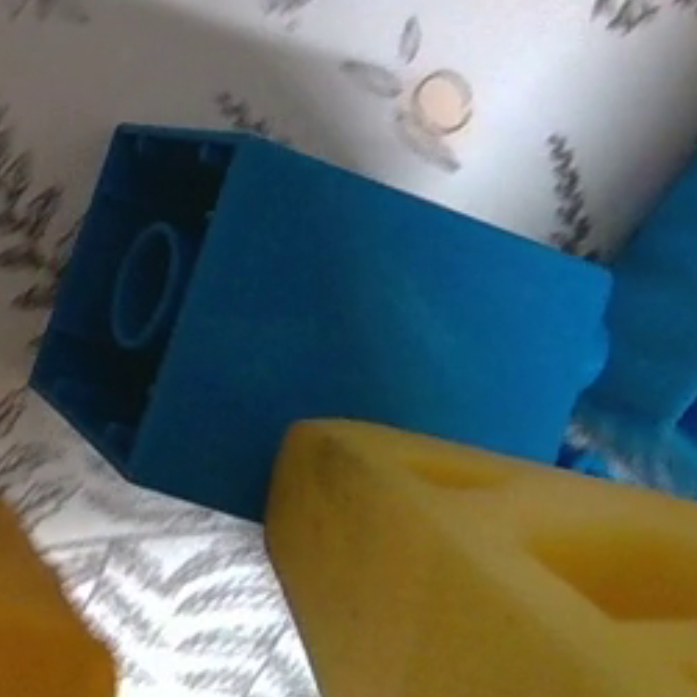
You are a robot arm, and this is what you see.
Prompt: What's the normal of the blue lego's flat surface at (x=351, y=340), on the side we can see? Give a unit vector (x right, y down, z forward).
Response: [0.48, 0.20, -0.86]

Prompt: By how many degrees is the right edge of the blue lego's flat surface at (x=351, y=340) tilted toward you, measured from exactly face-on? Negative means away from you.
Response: -29

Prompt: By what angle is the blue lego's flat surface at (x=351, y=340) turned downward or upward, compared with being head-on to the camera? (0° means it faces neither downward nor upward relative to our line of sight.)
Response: 13 degrees down

